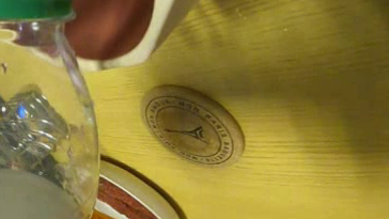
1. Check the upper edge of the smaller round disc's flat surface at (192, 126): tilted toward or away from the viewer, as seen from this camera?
Toward the viewer
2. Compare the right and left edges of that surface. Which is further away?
The left edge
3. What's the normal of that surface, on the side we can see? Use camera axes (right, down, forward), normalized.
x=-0.48, y=0.65, z=-0.59
